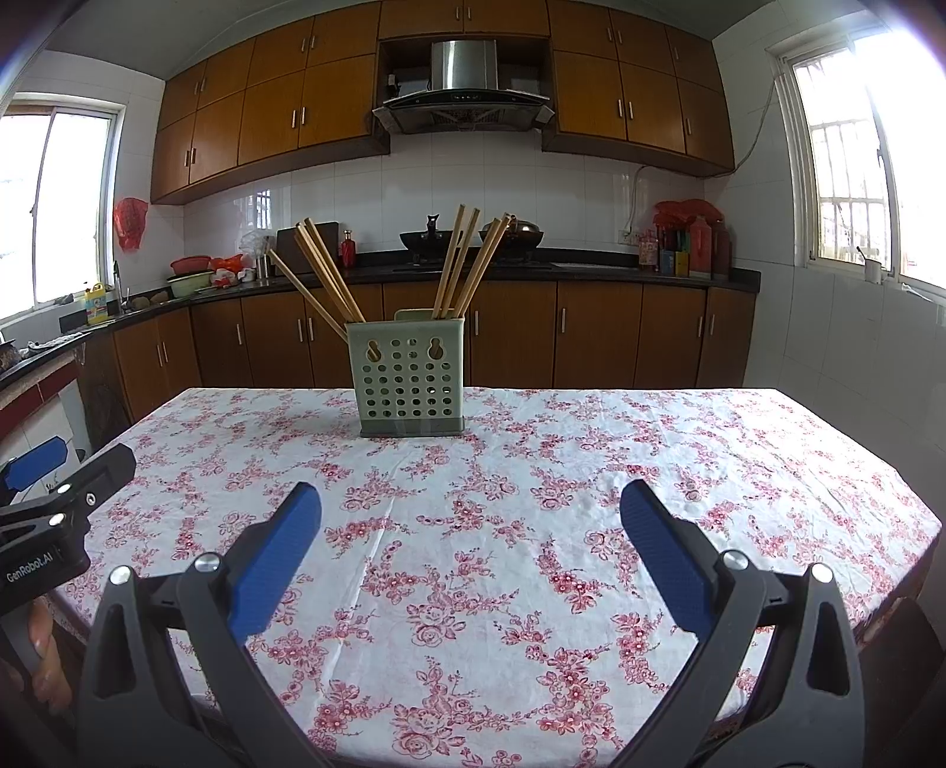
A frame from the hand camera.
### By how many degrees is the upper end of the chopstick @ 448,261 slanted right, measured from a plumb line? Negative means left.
14

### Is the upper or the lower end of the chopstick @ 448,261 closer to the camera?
The upper end

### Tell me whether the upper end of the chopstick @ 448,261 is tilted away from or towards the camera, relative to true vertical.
Towards the camera

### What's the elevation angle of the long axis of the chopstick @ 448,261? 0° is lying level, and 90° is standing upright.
63 degrees

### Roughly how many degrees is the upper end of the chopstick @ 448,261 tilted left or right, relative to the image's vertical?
Right by 14 degrees

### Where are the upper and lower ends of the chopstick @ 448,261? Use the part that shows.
463,204 and 434,319

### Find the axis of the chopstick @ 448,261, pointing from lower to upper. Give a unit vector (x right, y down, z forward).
(0.25, -0.70, -0.67)

